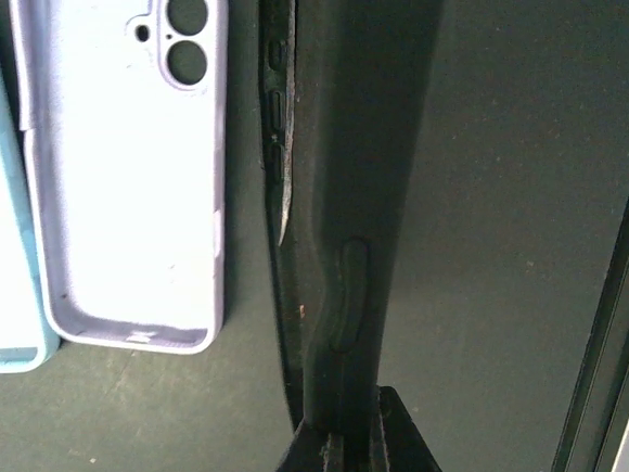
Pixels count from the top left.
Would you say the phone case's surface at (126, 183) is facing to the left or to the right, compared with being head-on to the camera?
left
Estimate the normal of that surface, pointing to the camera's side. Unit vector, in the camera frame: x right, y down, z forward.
[-0.09, 0.20, -0.98]
